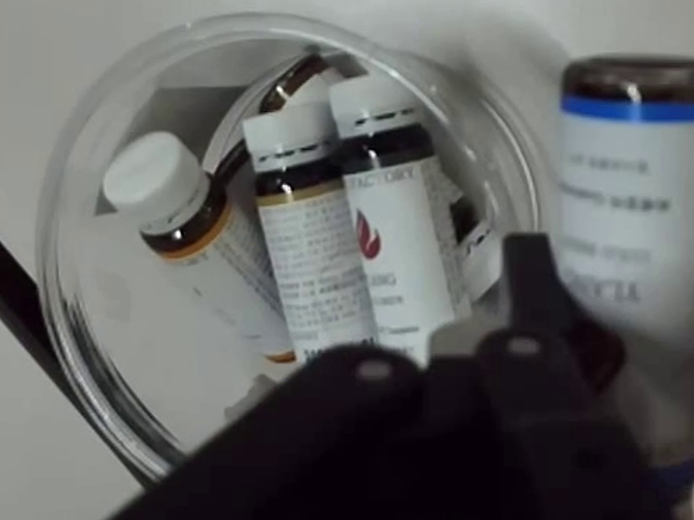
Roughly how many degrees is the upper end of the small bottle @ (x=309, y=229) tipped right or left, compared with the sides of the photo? 12 deg left
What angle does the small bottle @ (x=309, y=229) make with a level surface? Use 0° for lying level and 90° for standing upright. 4 deg
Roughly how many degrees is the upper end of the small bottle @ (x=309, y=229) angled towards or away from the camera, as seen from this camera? 4 deg towards the camera
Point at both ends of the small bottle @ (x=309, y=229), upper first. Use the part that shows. (x=282, y=108) and (x=335, y=351)
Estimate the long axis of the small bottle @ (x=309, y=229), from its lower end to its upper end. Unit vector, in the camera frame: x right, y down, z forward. x=-0.21, y=-0.97, z=-0.11
